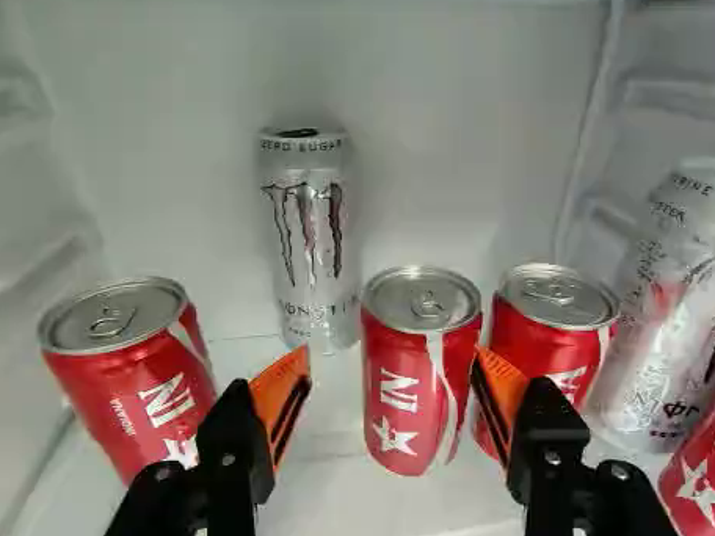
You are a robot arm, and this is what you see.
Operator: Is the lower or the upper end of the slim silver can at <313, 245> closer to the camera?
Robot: The upper end
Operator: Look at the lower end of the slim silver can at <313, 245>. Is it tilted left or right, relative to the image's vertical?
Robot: Right
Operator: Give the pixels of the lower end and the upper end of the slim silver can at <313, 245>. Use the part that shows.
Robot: <329, 353> and <295, 127>
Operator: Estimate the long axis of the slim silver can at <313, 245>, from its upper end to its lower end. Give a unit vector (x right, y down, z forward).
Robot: x=0.07, y=0.88, z=0.47
